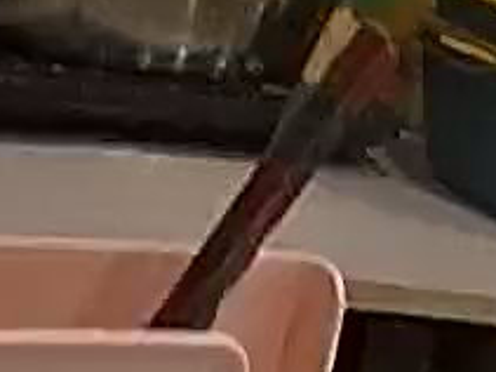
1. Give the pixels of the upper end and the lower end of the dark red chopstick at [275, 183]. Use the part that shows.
[383, 32] and [168, 336]
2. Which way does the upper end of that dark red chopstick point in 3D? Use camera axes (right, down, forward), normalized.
[0.56, -0.82, -0.06]
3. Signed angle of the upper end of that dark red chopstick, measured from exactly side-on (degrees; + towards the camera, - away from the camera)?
3
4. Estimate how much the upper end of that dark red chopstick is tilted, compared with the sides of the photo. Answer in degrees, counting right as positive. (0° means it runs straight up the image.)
35
